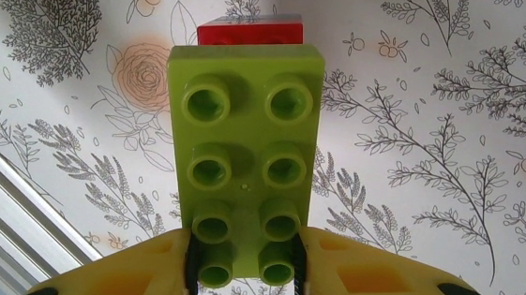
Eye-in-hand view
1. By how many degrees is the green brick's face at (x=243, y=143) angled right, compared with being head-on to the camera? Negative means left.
1
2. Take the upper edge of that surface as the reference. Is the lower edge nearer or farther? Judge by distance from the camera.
farther
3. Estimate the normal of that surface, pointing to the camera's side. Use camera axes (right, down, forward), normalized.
(0.06, 0.50, -0.86)
